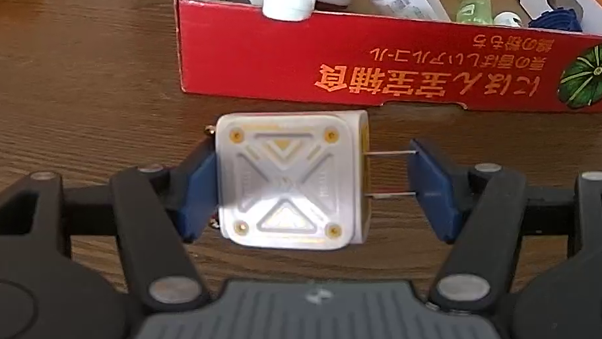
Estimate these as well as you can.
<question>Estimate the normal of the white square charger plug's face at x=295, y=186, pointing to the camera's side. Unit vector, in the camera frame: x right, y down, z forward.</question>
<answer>x=-0.08, y=0.18, z=-0.98</answer>
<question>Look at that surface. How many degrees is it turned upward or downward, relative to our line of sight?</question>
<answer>down by 13°</answer>
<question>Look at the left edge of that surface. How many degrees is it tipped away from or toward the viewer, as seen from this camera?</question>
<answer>away by 5°</answer>
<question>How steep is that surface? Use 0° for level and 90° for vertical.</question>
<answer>55°</answer>
